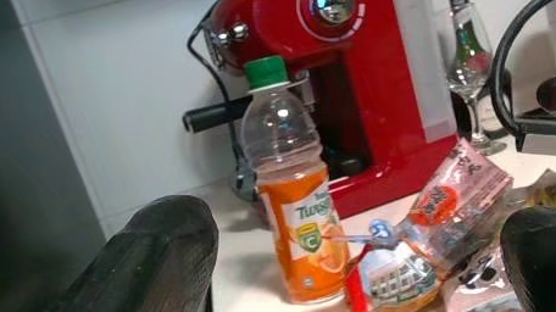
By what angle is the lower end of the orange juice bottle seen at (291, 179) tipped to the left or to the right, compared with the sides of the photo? 14° right.
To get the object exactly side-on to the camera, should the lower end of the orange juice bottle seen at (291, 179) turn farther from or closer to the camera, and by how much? Turn it 3° closer to the camera.
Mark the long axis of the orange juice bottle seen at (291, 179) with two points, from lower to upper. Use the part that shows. (321, 299) and (260, 59)
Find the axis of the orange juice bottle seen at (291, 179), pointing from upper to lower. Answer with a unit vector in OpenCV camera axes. [0.24, 0.97, 0.00]
